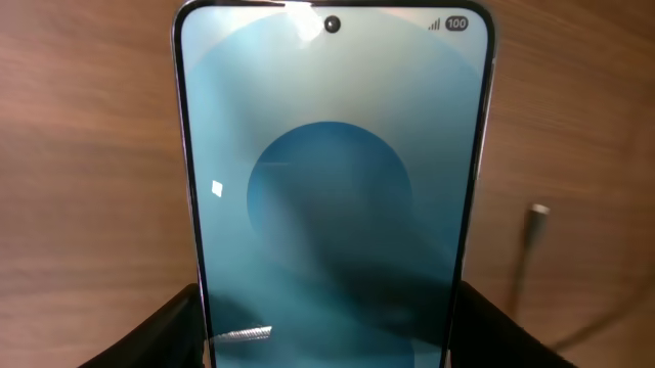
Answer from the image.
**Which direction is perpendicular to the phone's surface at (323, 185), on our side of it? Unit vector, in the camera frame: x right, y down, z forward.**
x=0.01, y=0.26, z=-0.97

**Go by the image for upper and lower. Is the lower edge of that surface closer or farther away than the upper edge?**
farther away

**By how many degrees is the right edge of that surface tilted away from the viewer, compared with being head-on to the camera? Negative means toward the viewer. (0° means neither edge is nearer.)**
0

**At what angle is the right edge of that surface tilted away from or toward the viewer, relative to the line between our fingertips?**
1° away from the viewer

